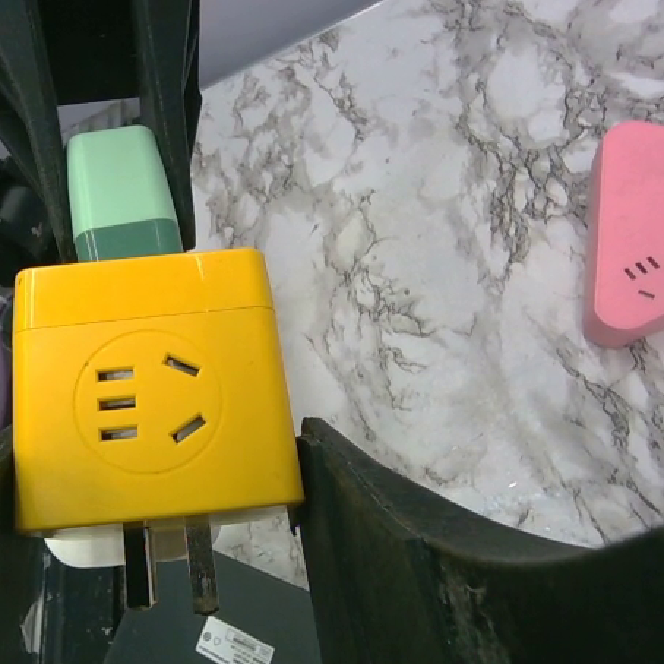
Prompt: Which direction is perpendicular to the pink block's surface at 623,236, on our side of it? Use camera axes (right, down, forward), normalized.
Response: (-0.21, -0.35, -0.91)

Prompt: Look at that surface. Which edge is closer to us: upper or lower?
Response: The lower edge.

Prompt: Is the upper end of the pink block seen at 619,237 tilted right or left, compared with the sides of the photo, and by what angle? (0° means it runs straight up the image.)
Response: 0°.

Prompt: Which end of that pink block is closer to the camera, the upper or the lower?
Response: The lower end.

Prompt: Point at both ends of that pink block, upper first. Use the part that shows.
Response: 620,123 and 619,345

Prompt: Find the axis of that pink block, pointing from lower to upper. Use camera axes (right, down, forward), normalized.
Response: (0.13, -0.94, 0.33)

